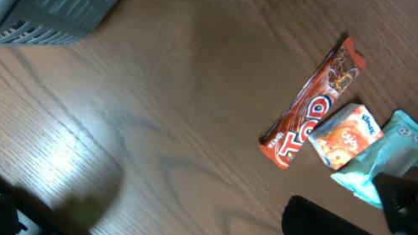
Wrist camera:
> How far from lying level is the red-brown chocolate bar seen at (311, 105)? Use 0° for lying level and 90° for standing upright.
3 degrees
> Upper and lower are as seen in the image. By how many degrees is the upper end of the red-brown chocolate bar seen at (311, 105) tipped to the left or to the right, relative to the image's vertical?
Right by 36 degrees
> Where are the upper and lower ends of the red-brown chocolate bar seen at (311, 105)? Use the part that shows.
(358, 41) and (270, 161)
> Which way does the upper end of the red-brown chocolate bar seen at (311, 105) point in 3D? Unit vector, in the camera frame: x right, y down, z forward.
[0.57, -0.82, 0.07]
